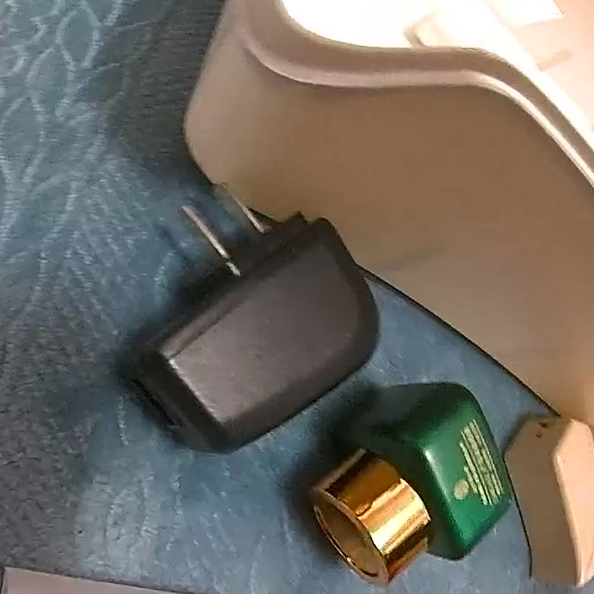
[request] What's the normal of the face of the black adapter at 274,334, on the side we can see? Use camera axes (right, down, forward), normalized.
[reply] [0.50, -0.20, -0.84]
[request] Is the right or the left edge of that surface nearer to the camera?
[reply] left
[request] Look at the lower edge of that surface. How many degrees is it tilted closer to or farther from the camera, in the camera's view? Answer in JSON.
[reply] {"direction": "closer", "degrees": 9}
